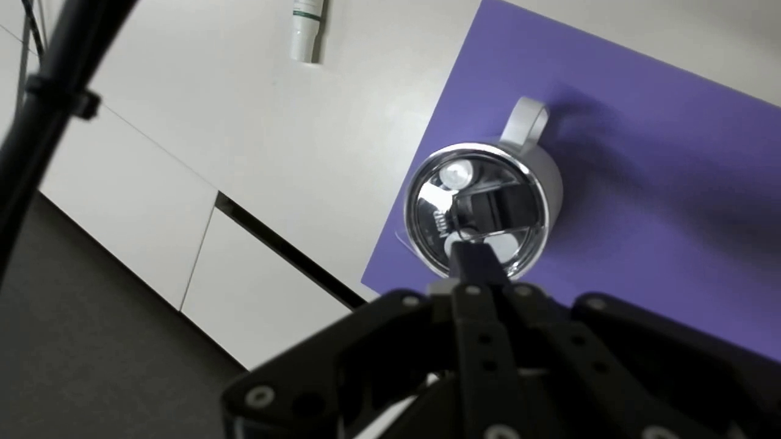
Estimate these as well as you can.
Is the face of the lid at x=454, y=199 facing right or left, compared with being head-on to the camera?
left

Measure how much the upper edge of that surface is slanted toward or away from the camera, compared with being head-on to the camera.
5° toward the camera

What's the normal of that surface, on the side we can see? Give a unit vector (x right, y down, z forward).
x=-0.38, y=0.13, z=-0.91

